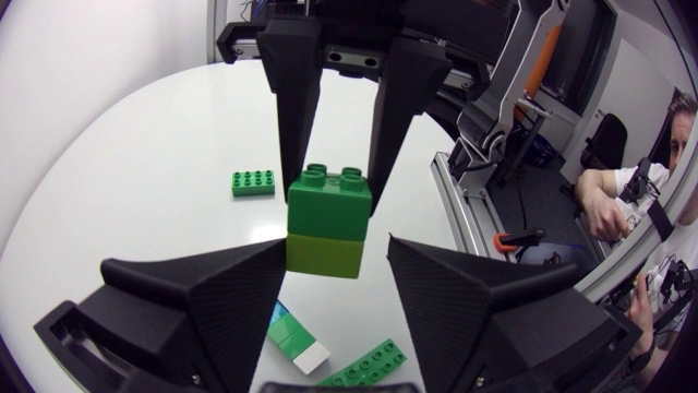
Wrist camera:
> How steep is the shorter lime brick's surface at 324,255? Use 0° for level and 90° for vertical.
62 degrees
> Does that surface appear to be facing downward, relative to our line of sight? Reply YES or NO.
YES
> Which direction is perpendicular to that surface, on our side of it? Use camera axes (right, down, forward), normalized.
(-0.02, 0.31, -0.95)
